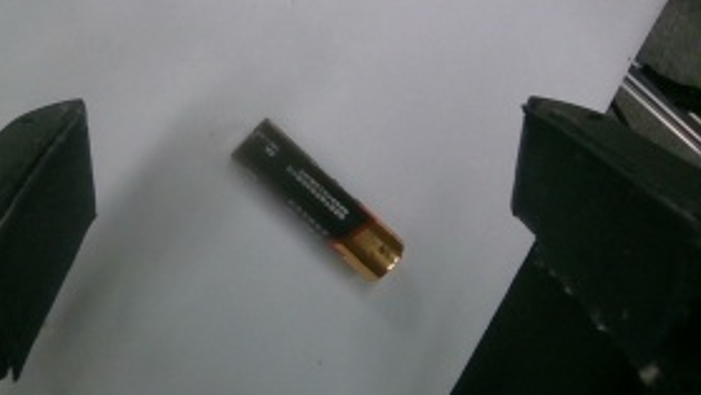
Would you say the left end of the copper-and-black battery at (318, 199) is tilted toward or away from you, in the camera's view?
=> Toward me.
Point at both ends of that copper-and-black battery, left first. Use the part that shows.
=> (250, 134) and (391, 269)
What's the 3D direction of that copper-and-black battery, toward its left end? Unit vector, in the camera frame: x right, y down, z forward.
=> [-0.70, -0.66, -0.28]
